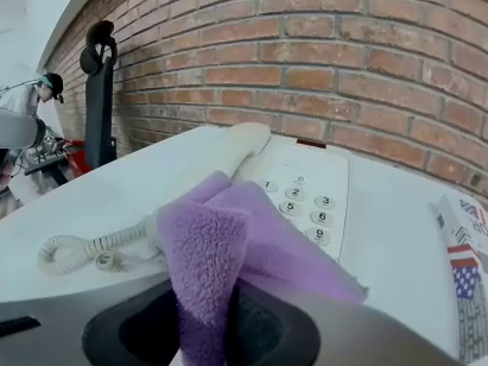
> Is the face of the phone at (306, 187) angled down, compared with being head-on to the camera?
No
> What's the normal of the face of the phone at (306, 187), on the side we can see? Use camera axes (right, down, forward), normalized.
x=-0.03, y=-0.70, z=-0.72
